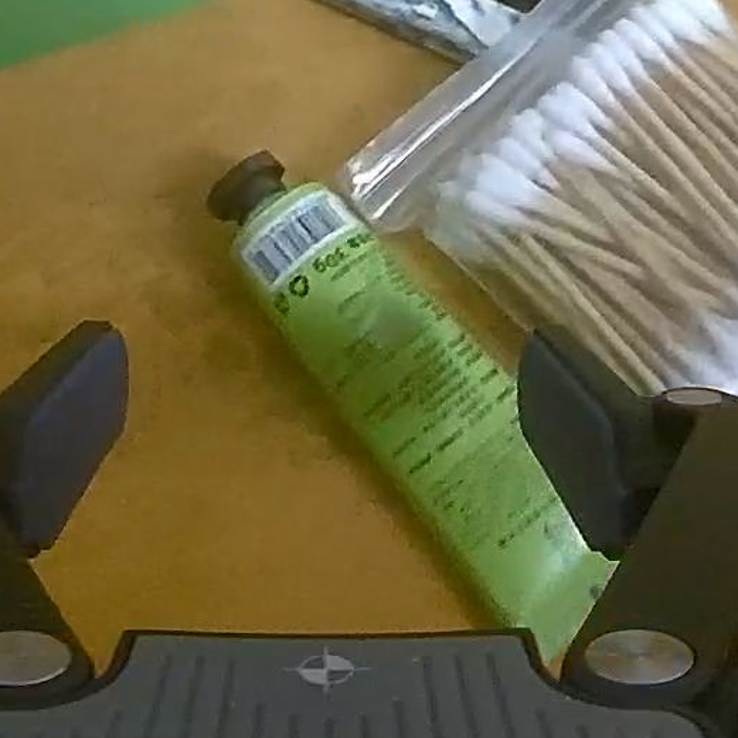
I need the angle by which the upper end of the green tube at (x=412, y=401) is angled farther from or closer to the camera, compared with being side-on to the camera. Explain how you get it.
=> Ends: upper (x=246, y=157); lower (x=581, y=640)
Axis, lower to upper (right, down, forward): [-0.56, -0.82, 0.09]
Result: farther by 3°
